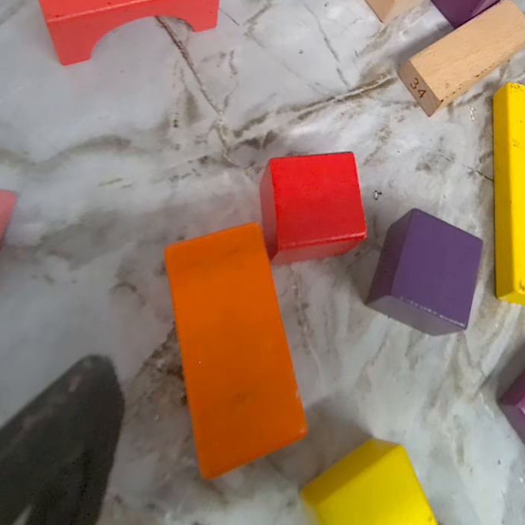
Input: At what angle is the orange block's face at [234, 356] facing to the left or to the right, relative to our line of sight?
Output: Right by 2°
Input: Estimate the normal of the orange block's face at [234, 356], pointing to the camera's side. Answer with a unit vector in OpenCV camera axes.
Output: (0.08, -0.18, -0.98)
